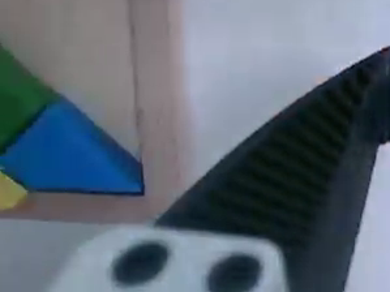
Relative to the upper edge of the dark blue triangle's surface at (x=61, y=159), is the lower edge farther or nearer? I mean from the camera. Farther.
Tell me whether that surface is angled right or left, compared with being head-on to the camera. Left.
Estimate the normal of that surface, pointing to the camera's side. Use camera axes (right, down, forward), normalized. x=-0.34, y=0.52, z=-0.78
